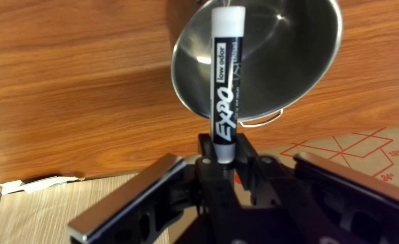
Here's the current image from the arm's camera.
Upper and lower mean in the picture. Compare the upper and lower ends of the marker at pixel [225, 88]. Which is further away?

Lower.

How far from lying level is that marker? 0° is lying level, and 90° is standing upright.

26°.

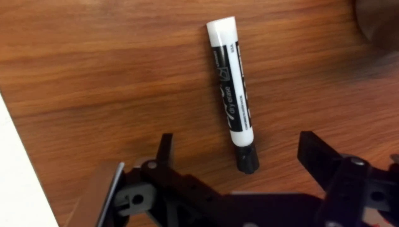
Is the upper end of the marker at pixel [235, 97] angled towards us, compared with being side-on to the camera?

Yep.

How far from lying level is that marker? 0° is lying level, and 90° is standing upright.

1°.

